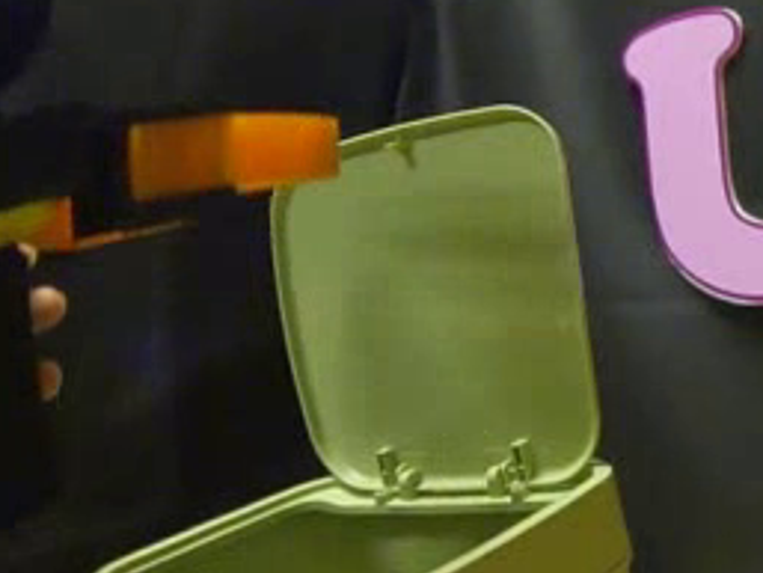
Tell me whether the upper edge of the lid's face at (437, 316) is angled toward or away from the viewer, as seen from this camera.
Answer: Toward.
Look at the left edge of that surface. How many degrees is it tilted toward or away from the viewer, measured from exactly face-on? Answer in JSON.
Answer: {"direction": "away", "degrees": 32}
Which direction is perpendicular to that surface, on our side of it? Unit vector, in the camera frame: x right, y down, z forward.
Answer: (-0.58, 0.15, -0.80)
